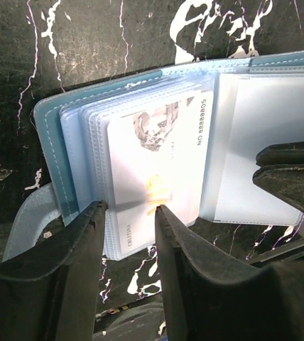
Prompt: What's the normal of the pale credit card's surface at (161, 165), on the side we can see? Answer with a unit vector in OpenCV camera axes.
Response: [0.55, 0.53, -0.65]

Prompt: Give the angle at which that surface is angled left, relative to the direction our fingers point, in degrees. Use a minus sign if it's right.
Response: -31

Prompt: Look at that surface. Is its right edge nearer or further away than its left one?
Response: Further away

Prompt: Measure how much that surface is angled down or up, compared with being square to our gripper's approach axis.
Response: 12° up

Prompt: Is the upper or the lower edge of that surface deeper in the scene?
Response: Lower

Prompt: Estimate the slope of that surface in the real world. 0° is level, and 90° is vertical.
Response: 4°

